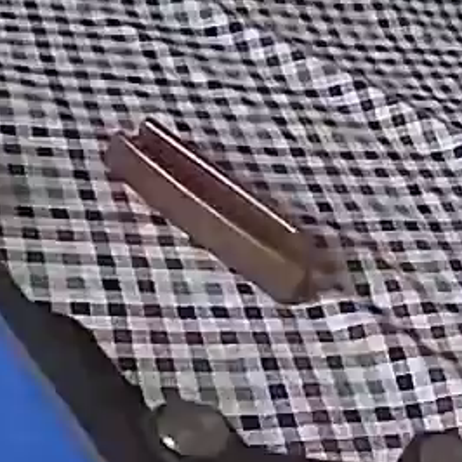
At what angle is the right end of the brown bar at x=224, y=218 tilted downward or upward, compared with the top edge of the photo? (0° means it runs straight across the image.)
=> 38 degrees down
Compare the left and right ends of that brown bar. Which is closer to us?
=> Right
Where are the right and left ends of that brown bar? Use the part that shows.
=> x=332, y=304 and x=112, y=134
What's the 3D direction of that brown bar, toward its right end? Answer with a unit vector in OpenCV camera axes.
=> [0.77, 0.56, -0.30]
